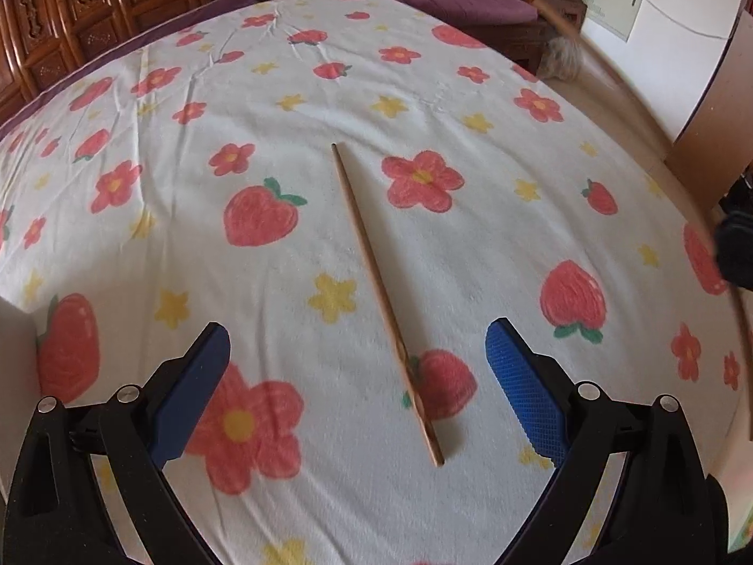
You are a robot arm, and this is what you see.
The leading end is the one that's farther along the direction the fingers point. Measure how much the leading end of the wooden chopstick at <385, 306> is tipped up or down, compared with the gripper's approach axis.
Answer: up by 40 deg
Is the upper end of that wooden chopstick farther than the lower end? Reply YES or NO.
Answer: YES
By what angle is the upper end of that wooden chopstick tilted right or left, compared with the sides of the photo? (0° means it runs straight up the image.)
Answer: left by 18 deg
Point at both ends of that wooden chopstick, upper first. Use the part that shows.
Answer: <332, 144> and <438, 467>
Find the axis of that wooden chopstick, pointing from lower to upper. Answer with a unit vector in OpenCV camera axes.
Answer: [-0.28, -0.87, 0.40]
